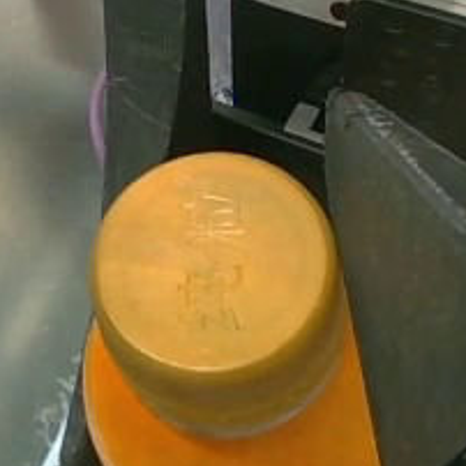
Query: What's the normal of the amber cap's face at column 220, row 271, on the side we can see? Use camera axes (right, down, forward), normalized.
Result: x=-0.12, y=-0.47, z=-0.87
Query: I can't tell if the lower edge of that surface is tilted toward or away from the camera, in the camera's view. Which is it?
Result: Toward.
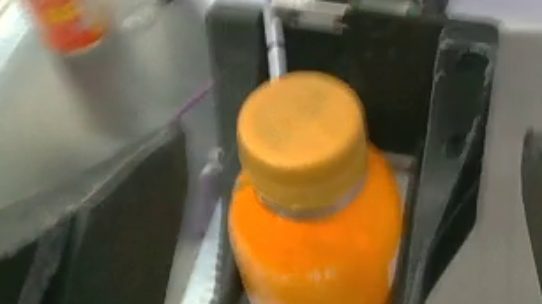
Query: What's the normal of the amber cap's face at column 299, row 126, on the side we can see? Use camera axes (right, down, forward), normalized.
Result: x=-0.17, y=-0.60, z=-0.78
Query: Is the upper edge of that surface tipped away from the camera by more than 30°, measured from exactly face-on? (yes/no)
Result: Yes.
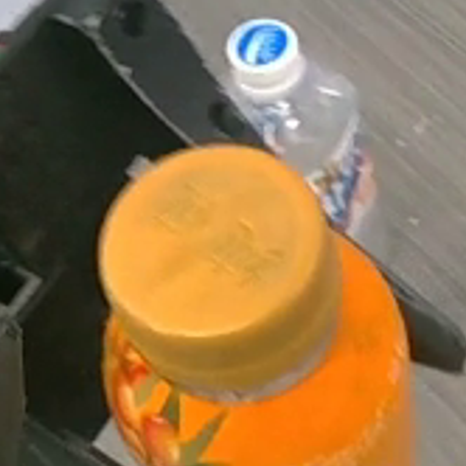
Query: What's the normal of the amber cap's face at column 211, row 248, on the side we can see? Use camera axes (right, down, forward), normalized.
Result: x=-0.18, y=-0.51, z=-0.84
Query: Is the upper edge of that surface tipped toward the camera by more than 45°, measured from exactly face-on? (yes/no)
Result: No.
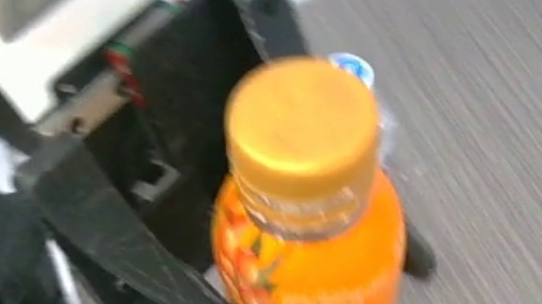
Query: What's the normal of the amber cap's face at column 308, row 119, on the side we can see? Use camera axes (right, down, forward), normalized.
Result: x=-0.02, y=-0.60, z=-0.80
